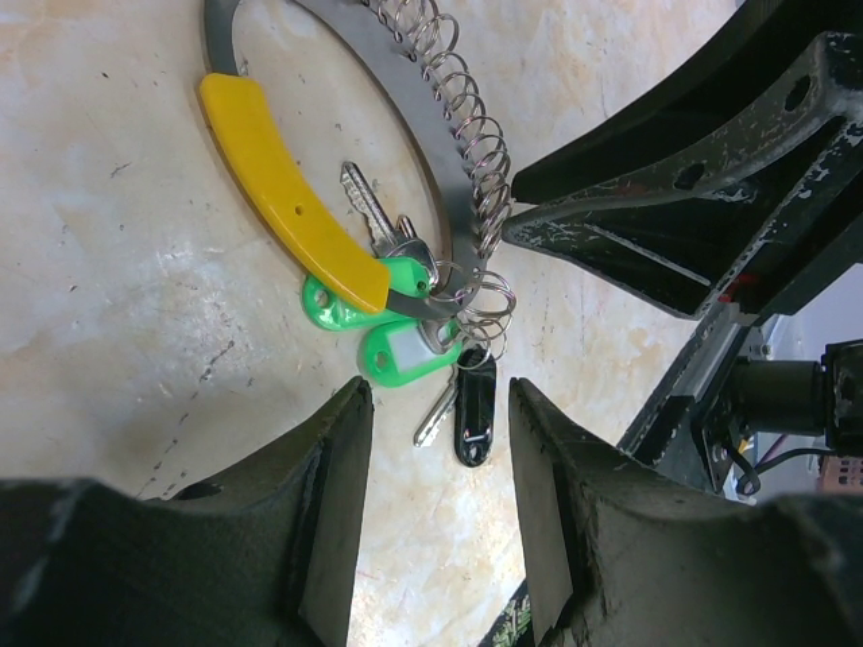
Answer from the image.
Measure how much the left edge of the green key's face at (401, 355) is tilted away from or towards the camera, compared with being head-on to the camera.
41° towards

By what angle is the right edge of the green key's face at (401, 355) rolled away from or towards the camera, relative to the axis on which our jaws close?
46° away

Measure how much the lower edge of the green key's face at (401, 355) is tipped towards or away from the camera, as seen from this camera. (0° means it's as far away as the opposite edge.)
4° towards

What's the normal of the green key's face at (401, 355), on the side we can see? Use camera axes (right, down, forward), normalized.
(0.69, -0.10, -0.71)

